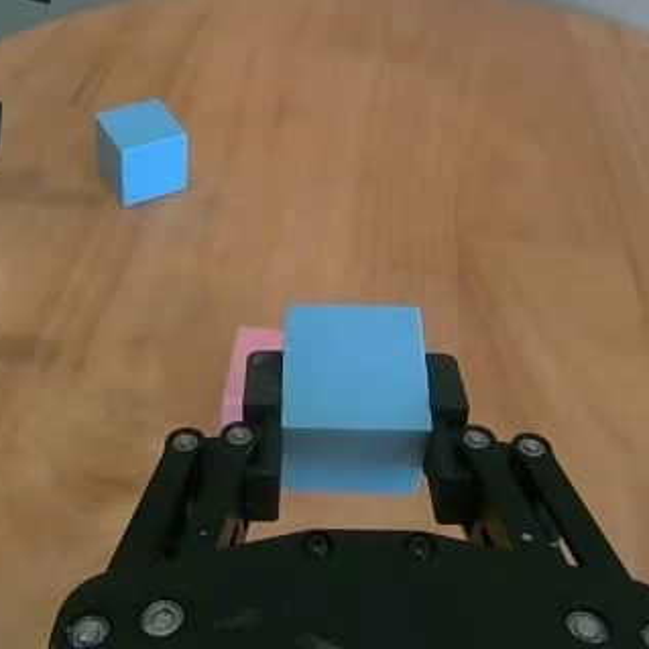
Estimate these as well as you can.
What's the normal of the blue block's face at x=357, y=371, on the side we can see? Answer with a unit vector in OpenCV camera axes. x=0.02, y=-0.59, z=-0.81
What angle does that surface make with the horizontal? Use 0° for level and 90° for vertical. 7 degrees.
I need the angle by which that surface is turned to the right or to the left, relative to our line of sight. 4 degrees right.
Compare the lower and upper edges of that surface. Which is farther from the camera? Upper.
